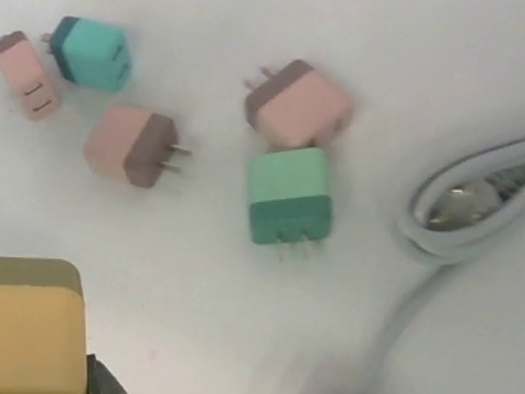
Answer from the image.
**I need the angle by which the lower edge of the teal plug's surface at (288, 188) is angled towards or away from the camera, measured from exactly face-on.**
towards the camera by 32°

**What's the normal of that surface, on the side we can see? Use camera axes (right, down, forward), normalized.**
(-0.07, -0.52, -0.85)

